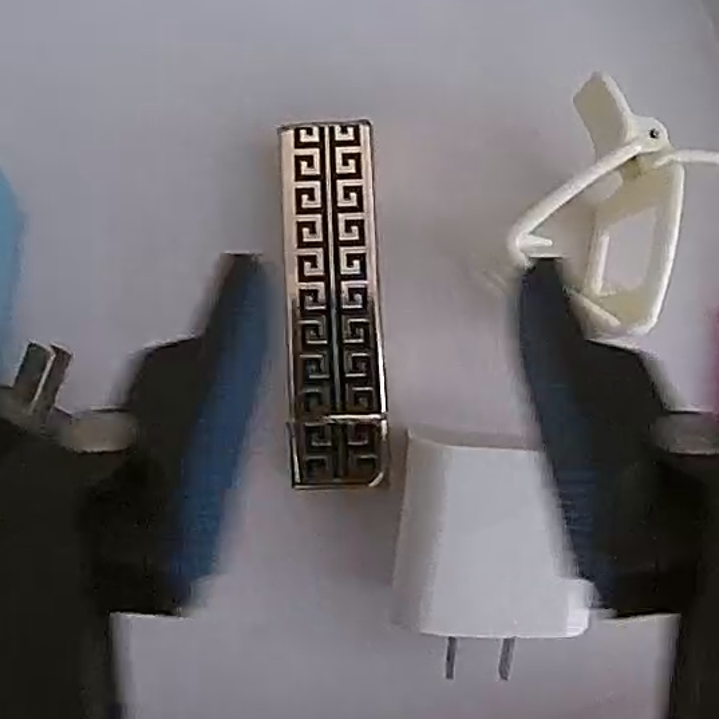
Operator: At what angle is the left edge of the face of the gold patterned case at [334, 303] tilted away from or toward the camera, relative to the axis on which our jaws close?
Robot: 1° toward the camera
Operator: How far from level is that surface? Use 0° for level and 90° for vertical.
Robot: 1°
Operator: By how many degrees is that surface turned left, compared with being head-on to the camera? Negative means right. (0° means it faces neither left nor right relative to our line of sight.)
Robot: 2
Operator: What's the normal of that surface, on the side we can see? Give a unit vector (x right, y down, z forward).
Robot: (0.00, 0.03, -1.00)
